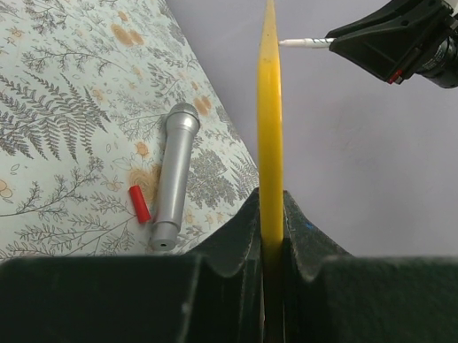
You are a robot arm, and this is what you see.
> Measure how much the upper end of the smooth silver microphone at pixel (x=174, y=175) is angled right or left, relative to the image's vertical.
8° right.
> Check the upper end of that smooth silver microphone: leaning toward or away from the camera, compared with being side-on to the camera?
Away from the camera.
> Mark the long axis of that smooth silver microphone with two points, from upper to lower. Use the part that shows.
(x=185, y=102) and (x=163, y=251)
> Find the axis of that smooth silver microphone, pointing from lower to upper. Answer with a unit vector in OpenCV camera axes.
[-0.01, -0.73, 0.69]
